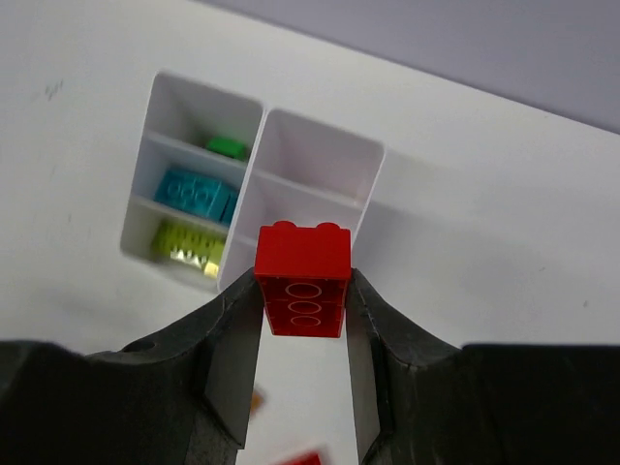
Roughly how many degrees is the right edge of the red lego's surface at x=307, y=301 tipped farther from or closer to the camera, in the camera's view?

Closer to the camera by 5°.

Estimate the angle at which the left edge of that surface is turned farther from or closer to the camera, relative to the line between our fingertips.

Farther from the camera by 1°.

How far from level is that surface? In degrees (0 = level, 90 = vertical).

68°.

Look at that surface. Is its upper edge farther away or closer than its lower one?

Closer.

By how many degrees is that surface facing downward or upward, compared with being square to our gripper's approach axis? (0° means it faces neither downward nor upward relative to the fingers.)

Downward by 4°.

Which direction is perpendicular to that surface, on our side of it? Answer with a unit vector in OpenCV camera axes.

(-0.04, 0.81, -0.58)

